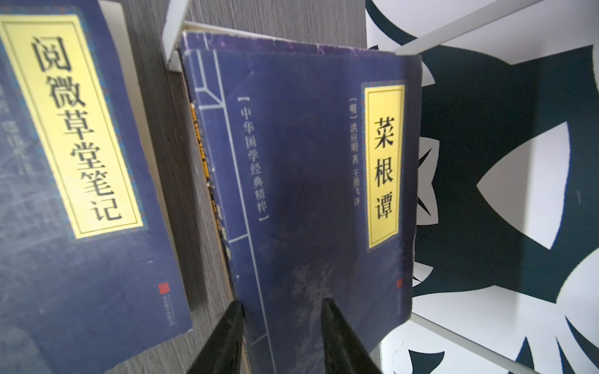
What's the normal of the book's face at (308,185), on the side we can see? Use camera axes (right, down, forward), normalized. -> x=0.55, y=0.13, z=-0.82
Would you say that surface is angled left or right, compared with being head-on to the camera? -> right
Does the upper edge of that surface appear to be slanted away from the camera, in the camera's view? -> no
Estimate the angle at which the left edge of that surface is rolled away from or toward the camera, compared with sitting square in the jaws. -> 29° toward
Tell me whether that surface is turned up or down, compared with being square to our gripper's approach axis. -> up
